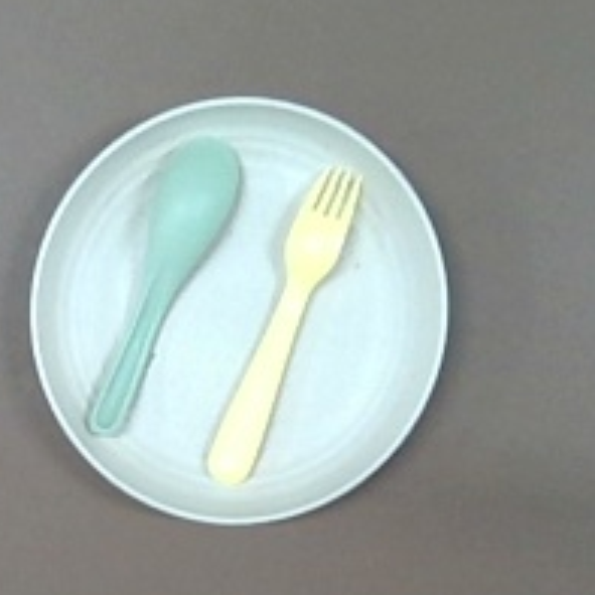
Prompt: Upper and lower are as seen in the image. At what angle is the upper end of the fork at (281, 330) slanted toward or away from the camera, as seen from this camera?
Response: toward the camera by 3°

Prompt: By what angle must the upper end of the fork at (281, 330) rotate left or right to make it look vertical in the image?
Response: turn it left by 21°

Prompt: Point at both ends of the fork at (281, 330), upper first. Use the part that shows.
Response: (344, 169) and (222, 482)

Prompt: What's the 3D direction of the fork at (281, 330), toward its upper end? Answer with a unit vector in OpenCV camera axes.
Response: (0.36, -0.93, -0.02)

